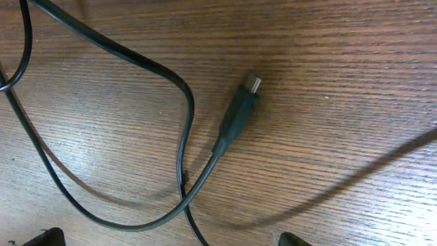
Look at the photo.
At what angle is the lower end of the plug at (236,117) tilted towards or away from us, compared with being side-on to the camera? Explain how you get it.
Ends: lower (216,156); upper (257,76)
Axis, upper to lower (right, down, forward): (-0.41, 0.87, 0.29)
Result: 15° away
